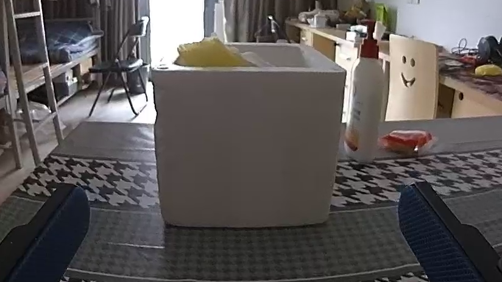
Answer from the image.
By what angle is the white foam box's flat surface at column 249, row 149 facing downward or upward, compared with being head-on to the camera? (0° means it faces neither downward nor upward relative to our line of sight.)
downward by 24 degrees
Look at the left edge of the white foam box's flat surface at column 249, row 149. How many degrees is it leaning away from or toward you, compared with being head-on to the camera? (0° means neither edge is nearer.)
toward me by 4 degrees
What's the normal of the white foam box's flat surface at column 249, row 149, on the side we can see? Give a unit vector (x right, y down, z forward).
[0.07, 0.39, -0.92]
